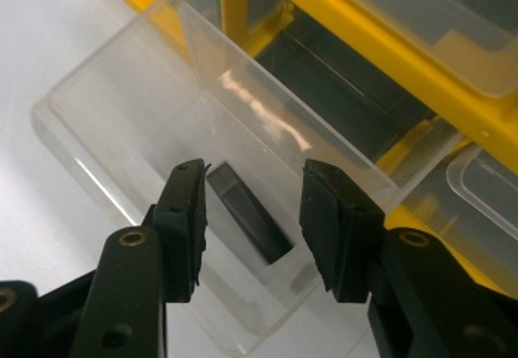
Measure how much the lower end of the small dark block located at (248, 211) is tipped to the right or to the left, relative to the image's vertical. 37° to the right.
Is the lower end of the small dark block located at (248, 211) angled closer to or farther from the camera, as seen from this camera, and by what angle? 7° closer to the camera.
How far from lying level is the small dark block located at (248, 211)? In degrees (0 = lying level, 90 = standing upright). 1°.
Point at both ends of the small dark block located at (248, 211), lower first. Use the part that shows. (282, 256) and (215, 168)
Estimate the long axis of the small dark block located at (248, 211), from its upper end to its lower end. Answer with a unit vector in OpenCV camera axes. [0.61, 0.78, -0.18]
